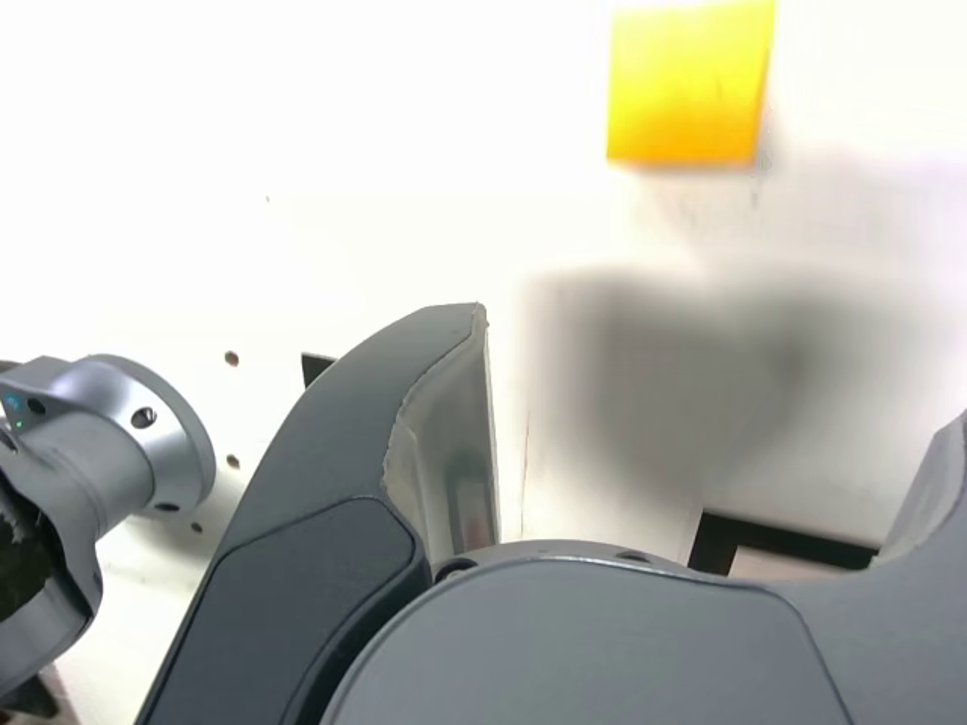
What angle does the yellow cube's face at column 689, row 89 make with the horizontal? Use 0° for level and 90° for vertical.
0 degrees.
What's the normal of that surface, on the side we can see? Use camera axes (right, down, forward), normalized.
x=-0.28, y=0.43, z=-0.86
